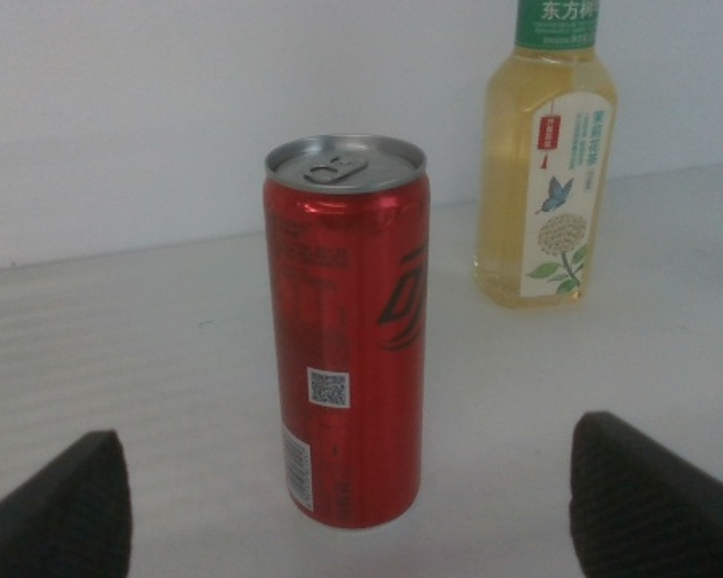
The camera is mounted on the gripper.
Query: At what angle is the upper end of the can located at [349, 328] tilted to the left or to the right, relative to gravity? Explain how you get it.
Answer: Ends: upper [346, 134]; lower [352, 529]
Axis, lower to upper (right, down, forward): [0.00, -0.85, -0.53]
Up: [-0.01, -0.88, -0.47]
Result: 0 degrees
